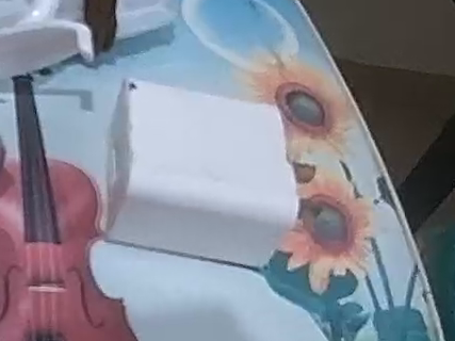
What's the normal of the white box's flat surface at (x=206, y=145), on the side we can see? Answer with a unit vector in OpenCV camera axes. [0.37, -0.60, -0.71]
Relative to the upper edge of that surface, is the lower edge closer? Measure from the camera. Yes
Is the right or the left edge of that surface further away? Right
